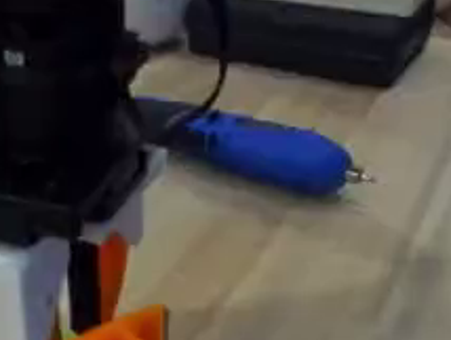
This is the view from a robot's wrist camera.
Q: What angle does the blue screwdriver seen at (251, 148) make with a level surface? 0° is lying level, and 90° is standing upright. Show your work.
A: Ends: right (372, 179); left (133, 117)
Axis, left to right (right, down, forward): (0.84, 0.24, -0.49)
Up: (0.04, -0.89, -0.45)
Result: 2°
